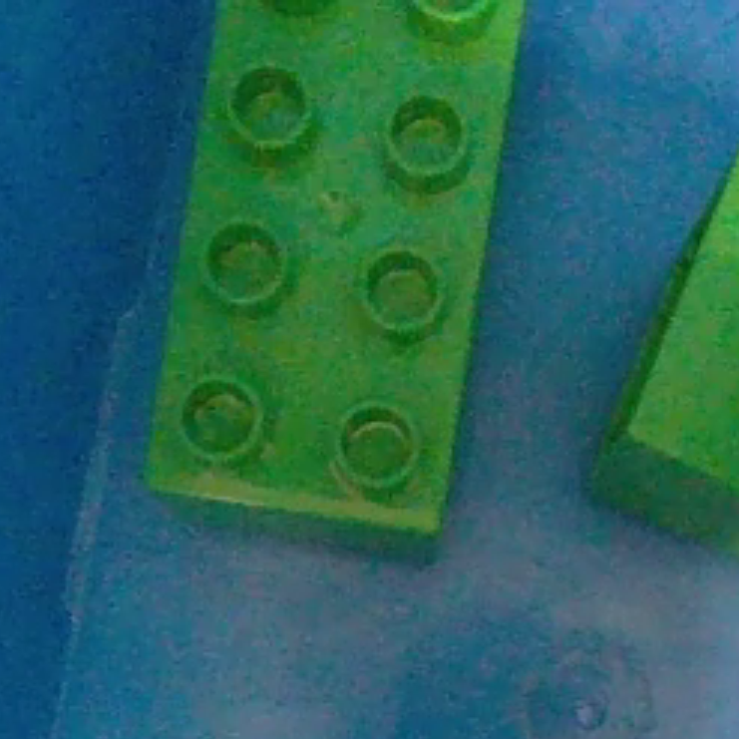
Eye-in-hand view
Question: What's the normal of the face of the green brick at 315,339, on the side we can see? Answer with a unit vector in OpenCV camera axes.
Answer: (0.00, -0.25, -0.97)

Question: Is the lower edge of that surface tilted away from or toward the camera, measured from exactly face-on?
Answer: Toward

